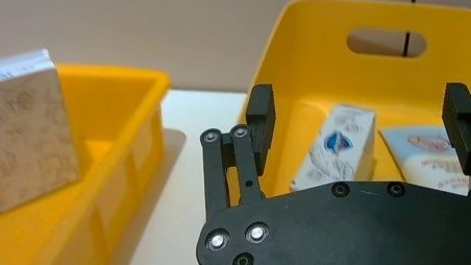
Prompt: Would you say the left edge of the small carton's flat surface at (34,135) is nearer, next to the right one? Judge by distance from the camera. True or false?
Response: true

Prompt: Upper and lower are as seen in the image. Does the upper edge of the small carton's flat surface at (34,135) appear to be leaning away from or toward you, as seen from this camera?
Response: toward

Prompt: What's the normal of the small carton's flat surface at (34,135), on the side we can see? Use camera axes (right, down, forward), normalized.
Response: [0.47, 0.51, -0.72]

